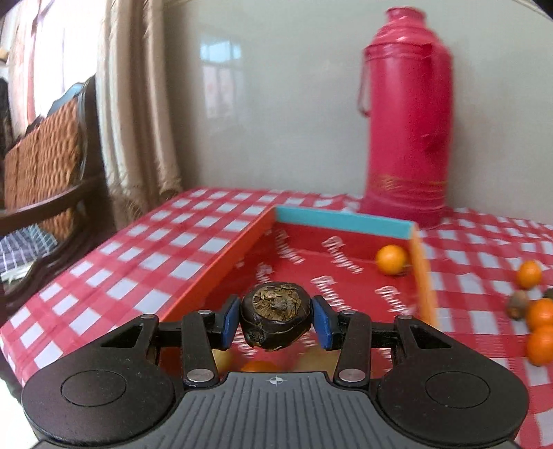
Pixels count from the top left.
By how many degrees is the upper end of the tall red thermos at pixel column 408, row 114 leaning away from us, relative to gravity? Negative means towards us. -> 0
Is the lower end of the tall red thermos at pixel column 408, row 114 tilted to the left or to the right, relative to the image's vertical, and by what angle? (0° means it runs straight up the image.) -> Right by 3 degrees.
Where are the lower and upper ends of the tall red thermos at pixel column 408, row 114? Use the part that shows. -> column 405, row 225 and column 394, row 6
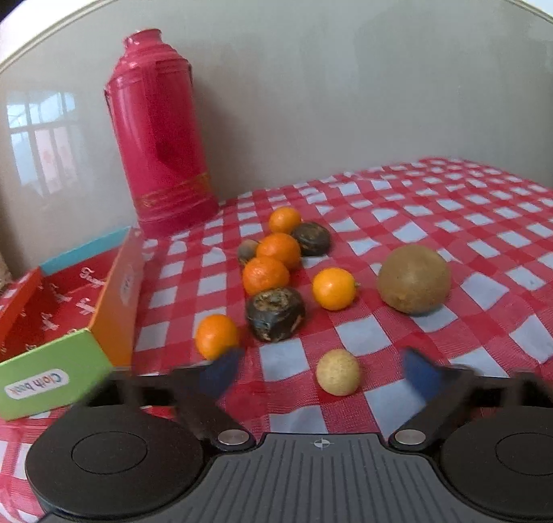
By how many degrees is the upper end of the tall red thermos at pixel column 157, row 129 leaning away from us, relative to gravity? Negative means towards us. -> -2
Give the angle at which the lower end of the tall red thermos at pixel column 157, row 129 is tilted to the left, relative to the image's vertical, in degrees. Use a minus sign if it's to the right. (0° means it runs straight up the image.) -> -10
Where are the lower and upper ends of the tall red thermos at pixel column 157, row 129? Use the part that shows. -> column 181, row 230 and column 146, row 29
